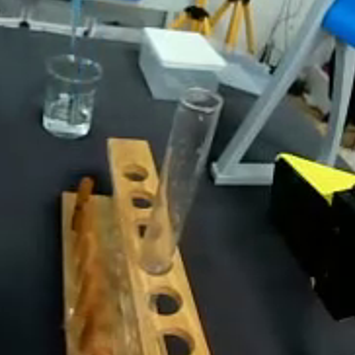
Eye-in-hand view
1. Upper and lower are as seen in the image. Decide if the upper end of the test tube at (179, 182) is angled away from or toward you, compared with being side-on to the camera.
toward
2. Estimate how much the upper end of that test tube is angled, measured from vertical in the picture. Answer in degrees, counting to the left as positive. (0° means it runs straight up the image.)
-17
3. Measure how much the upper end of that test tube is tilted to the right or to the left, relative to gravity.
1 deg left
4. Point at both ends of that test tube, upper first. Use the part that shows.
(204, 89) and (150, 273)
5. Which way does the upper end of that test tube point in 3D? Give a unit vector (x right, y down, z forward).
[0.20, -0.73, -0.65]
